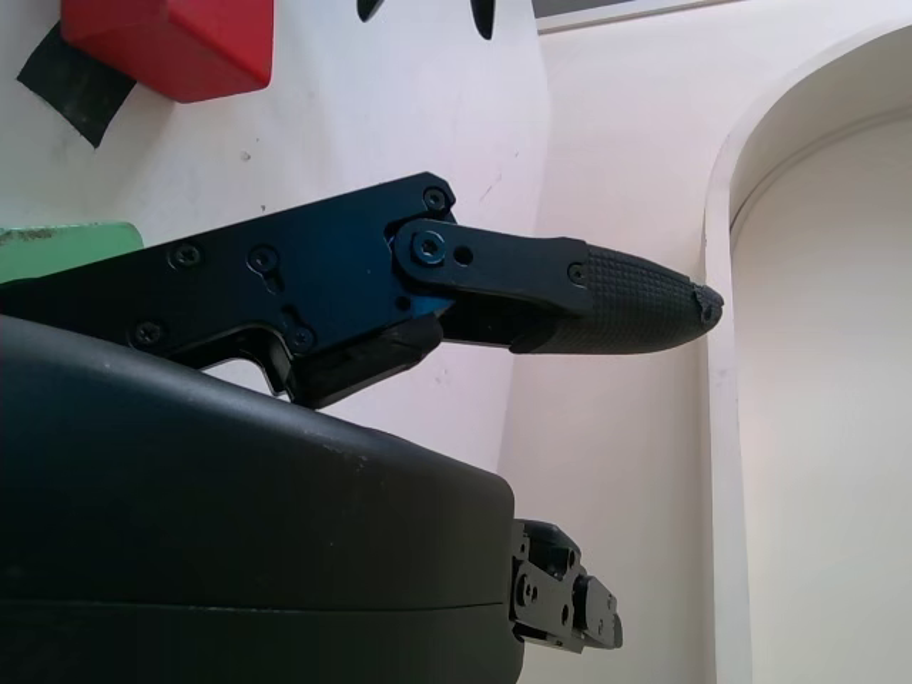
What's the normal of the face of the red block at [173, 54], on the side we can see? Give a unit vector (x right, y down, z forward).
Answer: [-0.04, 1.00, -0.04]
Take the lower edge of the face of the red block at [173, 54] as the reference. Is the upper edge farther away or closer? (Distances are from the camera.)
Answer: closer
